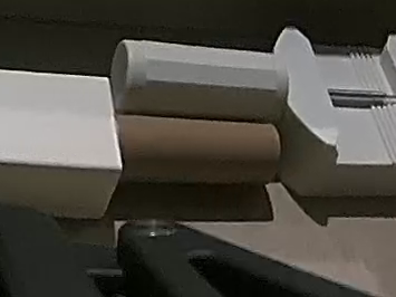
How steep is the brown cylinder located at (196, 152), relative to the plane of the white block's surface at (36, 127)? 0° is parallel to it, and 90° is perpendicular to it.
1 deg

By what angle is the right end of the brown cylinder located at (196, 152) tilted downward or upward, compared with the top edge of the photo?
Down by 2 deg

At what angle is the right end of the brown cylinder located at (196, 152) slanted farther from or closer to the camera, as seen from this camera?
Farther by 19 deg

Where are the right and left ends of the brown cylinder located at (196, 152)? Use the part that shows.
(279, 154) and (113, 149)

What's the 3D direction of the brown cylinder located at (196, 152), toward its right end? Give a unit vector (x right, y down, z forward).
x=0.94, y=0.04, z=0.33

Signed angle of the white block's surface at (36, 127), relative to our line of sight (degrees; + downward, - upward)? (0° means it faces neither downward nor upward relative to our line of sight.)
-42

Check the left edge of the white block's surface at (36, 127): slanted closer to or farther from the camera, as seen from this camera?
Closer

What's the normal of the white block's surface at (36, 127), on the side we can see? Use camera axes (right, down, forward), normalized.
x=0.30, y=-0.64, z=-0.71

